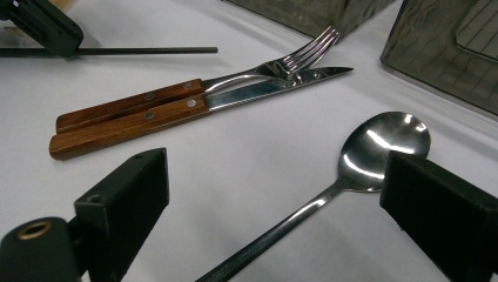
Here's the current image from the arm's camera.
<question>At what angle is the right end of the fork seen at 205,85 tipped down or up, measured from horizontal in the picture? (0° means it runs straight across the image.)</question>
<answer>15° up.</answer>
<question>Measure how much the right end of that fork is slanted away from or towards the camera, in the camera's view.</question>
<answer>8° away from the camera.</answer>
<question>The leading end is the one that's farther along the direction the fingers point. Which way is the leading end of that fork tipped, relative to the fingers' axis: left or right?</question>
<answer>Right.</answer>
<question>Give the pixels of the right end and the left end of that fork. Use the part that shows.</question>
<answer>342,51 and 53,125</answer>
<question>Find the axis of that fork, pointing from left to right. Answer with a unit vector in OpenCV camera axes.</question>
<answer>x=0.93, y=-0.29, z=0.20</answer>
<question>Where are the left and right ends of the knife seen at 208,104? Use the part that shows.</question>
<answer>48,148 and 351,66</answer>
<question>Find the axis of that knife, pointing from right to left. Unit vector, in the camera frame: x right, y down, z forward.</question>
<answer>x=-0.94, y=0.29, z=-0.18</answer>
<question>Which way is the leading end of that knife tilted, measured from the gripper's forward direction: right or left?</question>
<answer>Right.</answer>
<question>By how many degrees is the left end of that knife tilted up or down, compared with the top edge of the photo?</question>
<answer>15° down.</answer>
